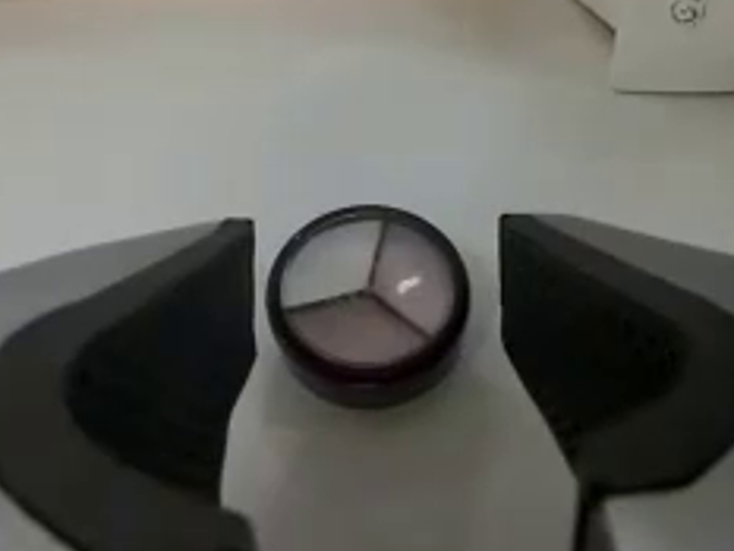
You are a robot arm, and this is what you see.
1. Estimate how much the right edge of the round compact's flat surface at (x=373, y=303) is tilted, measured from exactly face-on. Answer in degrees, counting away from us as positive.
-1
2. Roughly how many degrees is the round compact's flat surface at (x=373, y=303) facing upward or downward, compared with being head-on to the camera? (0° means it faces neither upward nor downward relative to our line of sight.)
upward by 26 degrees
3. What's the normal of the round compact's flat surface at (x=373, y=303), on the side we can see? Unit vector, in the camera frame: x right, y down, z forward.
(-0.02, -0.49, -0.87)
